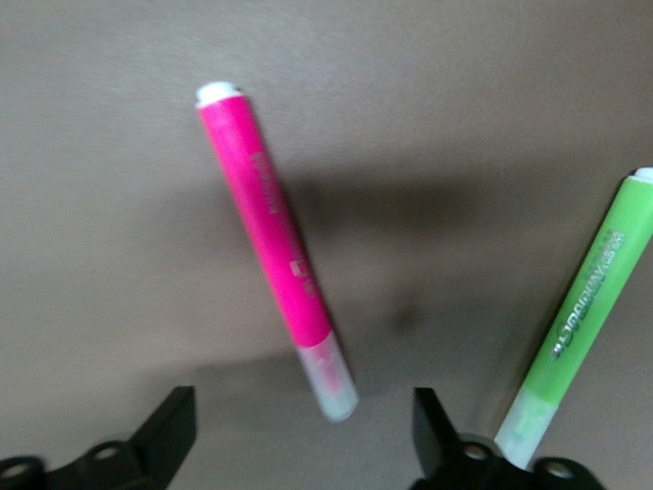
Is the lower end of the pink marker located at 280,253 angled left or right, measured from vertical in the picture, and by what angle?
right by 21 deg
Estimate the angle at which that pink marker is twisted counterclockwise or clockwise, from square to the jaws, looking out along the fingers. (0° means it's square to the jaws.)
counterclockwise by 17 deg
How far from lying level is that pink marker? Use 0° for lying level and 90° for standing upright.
2 deg
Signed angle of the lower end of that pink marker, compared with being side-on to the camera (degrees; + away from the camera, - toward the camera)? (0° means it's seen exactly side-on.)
19
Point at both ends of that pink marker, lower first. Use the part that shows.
343,419 and 215,81
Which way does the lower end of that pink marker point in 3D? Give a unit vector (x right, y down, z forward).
(0.31, 0.91, 0.28)
